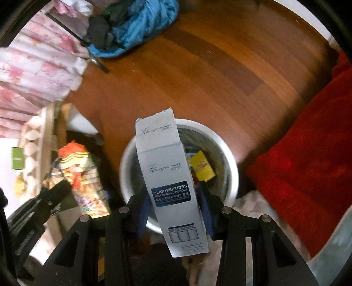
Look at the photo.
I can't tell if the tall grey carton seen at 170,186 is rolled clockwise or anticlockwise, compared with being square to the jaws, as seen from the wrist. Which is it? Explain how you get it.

Ends: upper 151,112; lower 191,257
Axis, lower to upper (right, down, forward): [-0.25, -0.96, 0.09]
Fingers: [-0.01, -0.21, 0.98]
Result: Anticlockwise

